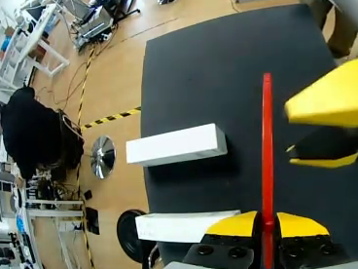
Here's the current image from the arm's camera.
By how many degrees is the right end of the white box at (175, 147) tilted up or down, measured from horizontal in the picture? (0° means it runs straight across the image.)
up by 10 degrees
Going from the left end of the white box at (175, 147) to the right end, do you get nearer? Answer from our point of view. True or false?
true
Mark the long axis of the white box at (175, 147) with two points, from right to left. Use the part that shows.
(225, 138) and (125, 155)
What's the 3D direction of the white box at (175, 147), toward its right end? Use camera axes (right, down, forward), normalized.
[0.90, -0.17, -0.39]
